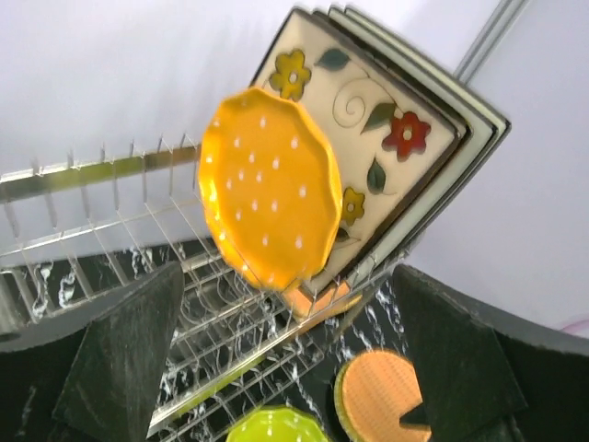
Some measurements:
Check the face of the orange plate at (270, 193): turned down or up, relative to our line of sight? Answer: Down.
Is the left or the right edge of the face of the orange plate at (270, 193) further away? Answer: Left.
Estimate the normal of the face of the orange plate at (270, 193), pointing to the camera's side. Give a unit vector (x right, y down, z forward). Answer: x=-0.67, y=0.20, z=-0.71
